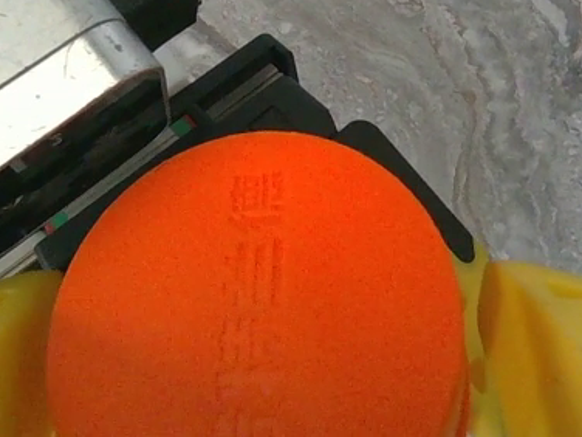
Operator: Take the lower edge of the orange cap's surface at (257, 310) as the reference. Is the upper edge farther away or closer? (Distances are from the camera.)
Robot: Farther away.
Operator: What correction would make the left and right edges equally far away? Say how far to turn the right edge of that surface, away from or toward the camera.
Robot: Turn it 5 deg away from the camera.
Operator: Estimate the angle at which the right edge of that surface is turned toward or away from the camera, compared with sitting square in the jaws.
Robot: 3 deg toward.
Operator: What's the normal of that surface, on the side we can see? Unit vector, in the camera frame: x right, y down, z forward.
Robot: (-0.04, -0.38, -0.92)
